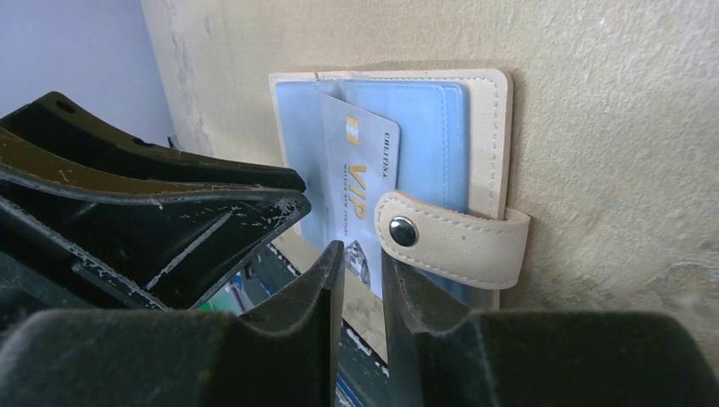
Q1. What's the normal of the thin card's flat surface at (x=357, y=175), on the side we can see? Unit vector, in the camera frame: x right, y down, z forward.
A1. (-0.84, 0.20, -0.50)

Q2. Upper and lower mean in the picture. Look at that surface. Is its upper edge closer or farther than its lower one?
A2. Closer.

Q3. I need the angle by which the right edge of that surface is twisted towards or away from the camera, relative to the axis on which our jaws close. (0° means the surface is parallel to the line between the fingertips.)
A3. Towards the camera by 56°.

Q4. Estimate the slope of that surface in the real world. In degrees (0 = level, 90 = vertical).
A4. 5°.

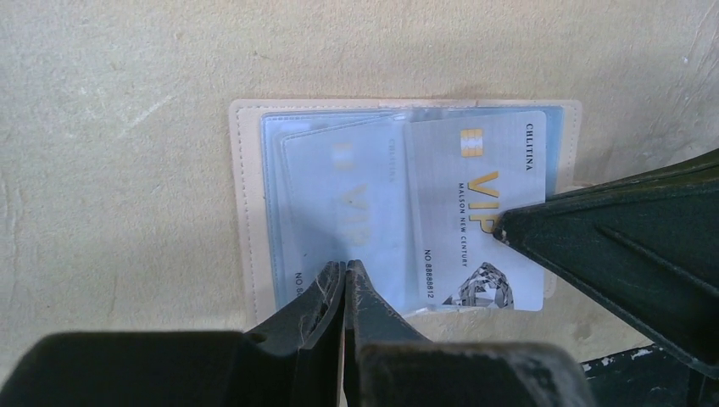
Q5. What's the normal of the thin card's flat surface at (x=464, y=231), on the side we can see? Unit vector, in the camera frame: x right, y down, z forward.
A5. (-0.16, 0.21, -0.97)

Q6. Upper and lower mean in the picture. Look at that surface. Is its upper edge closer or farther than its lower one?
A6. Closer.

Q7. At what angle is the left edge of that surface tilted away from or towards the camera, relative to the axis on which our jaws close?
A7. Away from the camera by 8°.

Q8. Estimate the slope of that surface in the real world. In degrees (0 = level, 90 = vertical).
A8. 23°.

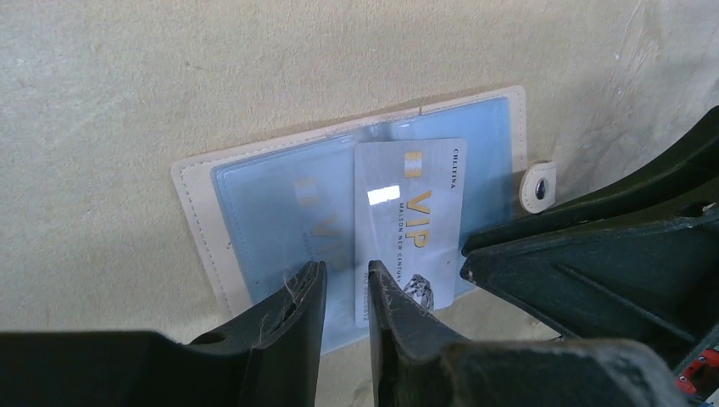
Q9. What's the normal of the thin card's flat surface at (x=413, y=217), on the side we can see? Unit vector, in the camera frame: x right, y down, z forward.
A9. (0.30, 0.25, -0.92)

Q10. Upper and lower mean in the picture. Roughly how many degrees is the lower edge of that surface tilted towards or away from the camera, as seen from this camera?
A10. Away from the camera by 18°.

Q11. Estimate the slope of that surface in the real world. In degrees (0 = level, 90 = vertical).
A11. 3°.

